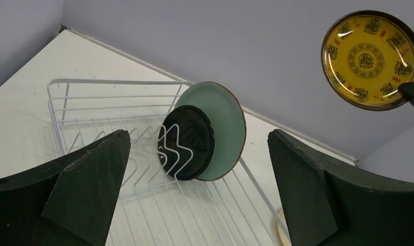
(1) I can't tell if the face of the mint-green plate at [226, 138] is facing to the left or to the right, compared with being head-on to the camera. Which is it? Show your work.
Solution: Normal (right, down, forward): [-0.53, -0.01, -0.85]
Result: Left.
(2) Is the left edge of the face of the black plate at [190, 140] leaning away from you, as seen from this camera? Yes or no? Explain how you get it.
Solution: Normal (right, down, forward): [-0.60, -0.08, -0.80]
Result: Yes.
